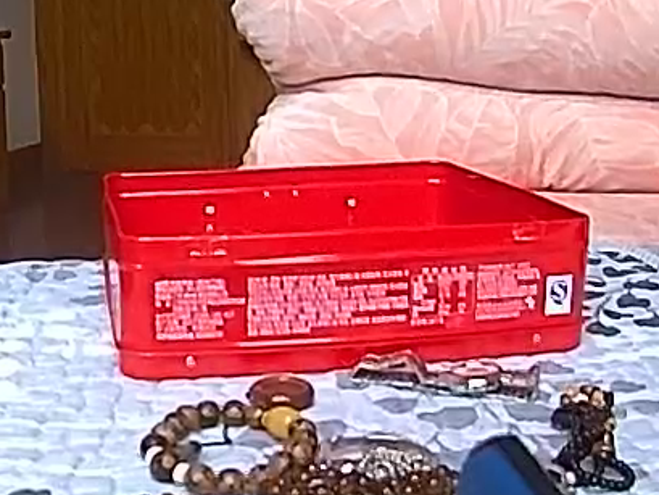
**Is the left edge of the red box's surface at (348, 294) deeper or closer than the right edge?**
closer

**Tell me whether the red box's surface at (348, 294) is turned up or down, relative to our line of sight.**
down

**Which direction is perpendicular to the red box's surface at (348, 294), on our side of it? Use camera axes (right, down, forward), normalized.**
(0.25, 0.19, -0.95)

